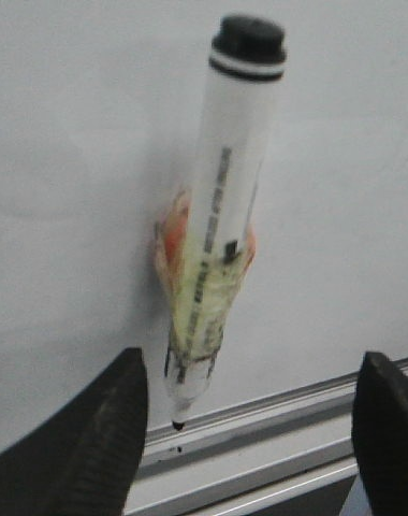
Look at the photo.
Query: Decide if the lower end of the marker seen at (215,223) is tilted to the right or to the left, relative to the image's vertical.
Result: to the left
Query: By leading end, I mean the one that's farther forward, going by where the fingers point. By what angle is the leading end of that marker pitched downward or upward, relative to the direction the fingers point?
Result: downward by 74°
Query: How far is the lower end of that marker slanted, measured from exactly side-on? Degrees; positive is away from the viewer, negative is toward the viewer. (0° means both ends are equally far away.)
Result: 41
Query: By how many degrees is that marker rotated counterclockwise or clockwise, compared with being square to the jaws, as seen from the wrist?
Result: clockwise by 8°
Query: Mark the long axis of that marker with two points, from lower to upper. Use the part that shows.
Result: (179,428) and (251,17)
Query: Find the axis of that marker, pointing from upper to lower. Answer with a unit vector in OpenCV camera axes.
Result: [-0.13, 0.77, 0.63]
